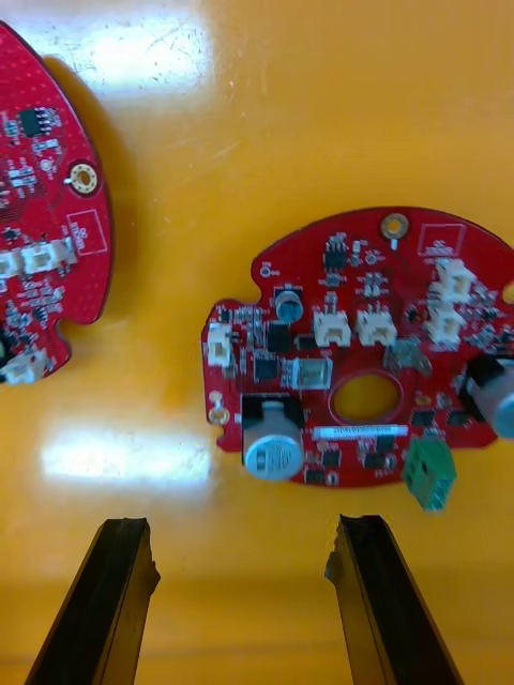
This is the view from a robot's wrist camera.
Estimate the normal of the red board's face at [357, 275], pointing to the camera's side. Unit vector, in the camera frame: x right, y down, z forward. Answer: (0.04, 0.52, -0.86)
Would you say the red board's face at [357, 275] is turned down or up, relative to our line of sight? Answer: Down
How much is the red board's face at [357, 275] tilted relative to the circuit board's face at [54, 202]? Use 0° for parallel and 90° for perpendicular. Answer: 11°
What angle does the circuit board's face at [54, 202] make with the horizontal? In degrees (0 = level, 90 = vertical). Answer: 6°
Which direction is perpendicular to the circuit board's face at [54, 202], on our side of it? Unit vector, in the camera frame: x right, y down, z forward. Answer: (-0.05, 0.37, -0.93)
